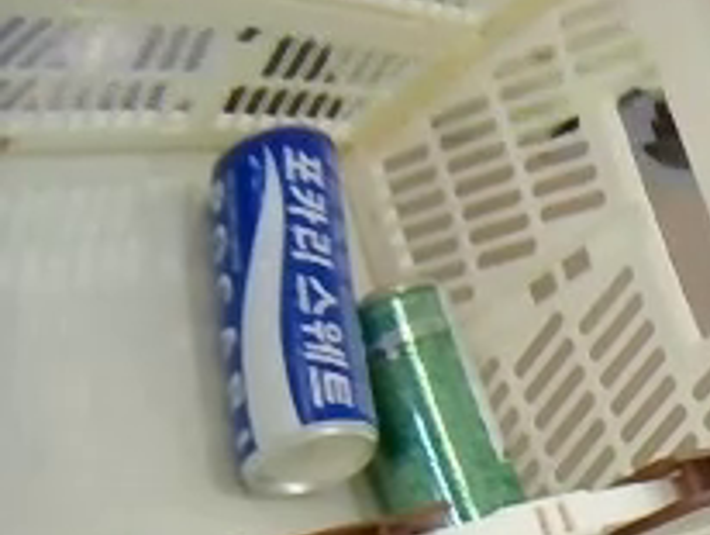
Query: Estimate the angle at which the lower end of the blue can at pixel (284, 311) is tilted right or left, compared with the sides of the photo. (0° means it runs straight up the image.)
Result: 6° right
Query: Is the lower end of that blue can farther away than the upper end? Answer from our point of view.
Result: nope
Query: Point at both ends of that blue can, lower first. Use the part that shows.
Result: (307, 494) and (272, 128)
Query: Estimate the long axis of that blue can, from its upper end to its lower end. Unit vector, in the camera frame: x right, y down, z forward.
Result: (0.15, 0.88, -0.46)
